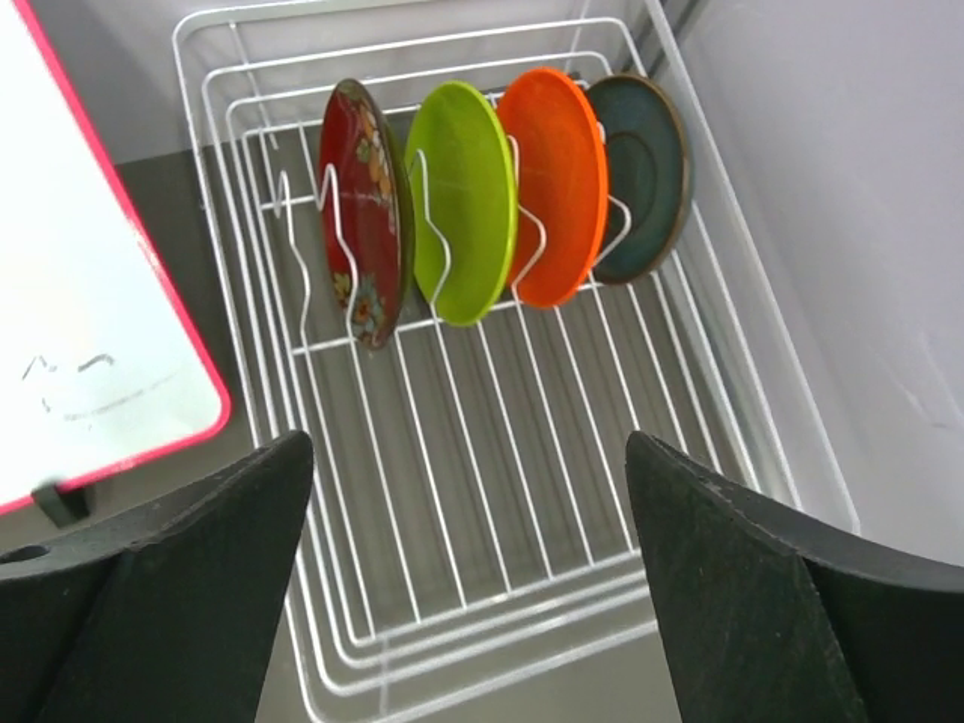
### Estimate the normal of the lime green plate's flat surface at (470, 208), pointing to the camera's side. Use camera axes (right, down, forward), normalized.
x=-0.87, y=0.11, z=-0.48

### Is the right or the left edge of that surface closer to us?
right

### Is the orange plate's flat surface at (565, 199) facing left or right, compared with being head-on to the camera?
left

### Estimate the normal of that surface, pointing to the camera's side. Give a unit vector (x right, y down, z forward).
x=-0.89, y=0.08, z=-0.45

